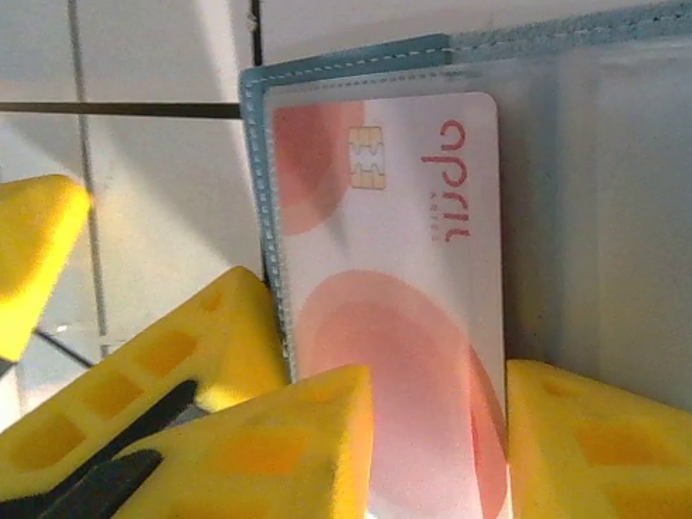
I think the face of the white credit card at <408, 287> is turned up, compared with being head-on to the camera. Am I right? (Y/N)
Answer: N
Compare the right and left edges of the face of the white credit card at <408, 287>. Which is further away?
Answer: The left edge.
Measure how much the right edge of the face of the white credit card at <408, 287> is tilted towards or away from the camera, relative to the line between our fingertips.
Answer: Towards the camera by 36 degrees.
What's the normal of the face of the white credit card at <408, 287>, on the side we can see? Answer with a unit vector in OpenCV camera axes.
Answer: [-0.70, 0.24, -0.67]
